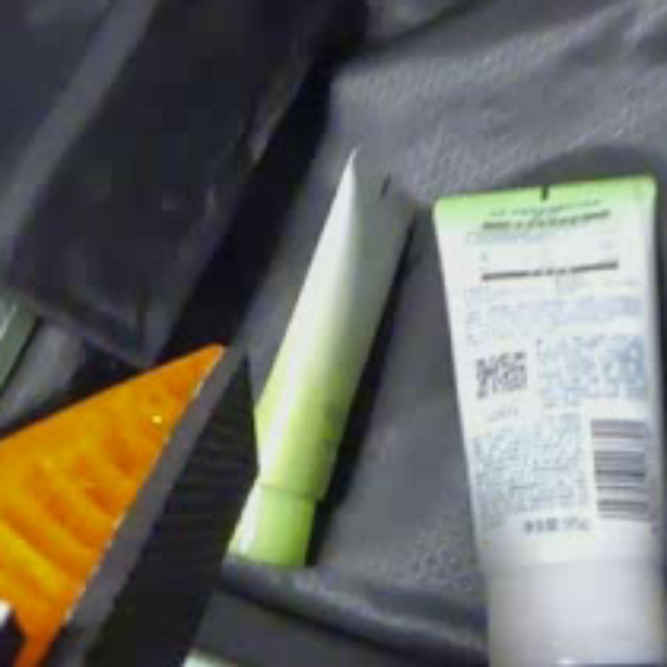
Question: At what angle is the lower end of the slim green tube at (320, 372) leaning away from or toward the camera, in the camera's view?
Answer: 6 degrees toward the camera

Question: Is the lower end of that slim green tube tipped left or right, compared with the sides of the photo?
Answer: left

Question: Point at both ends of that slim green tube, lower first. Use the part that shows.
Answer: (268, 567) and (375, 174)

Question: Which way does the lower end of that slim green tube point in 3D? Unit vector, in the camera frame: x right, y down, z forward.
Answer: (-0.24, 0.96, -0.15)

